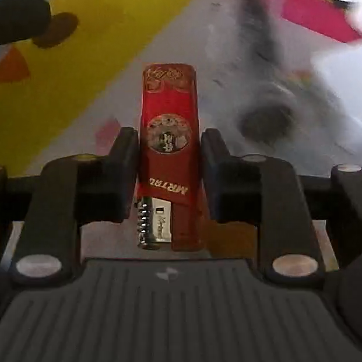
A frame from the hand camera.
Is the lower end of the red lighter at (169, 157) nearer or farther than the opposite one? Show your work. Ends: lower (165, 250); upper (173, 63)
Axis, upper to lower (right, down, forward): x=-0.03, y=0.98, z=-0.21
Result: nearer
